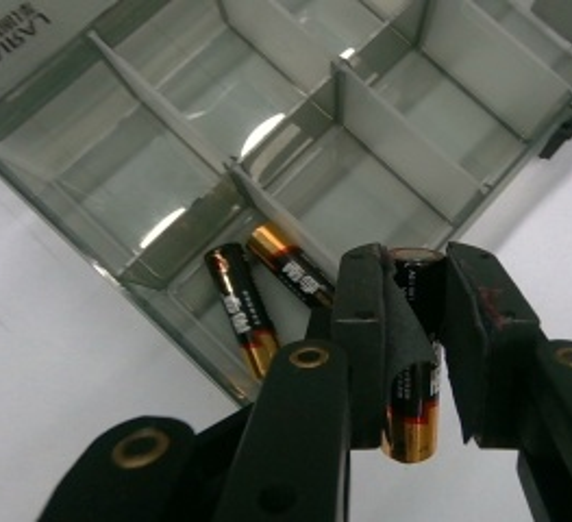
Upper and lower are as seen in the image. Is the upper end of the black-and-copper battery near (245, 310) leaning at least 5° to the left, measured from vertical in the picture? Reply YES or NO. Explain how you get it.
Ends: upper (220, 246); lower (270, 373)
Result: YES
